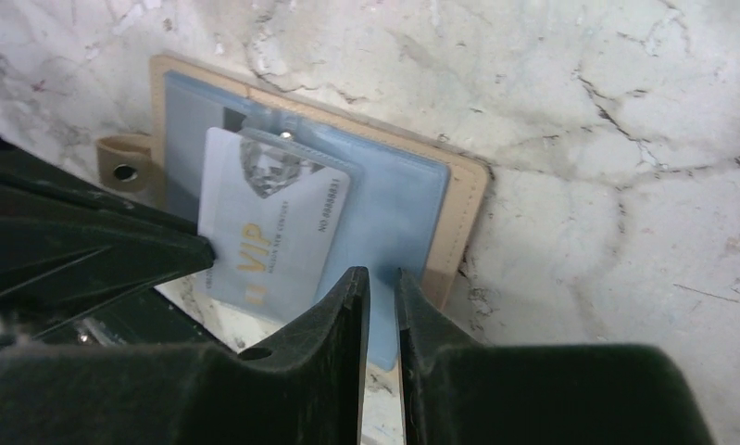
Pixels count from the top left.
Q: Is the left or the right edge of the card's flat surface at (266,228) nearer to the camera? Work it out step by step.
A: Normal (right, down, forward): (-0.15, 0.49, -0.86)
Result: right
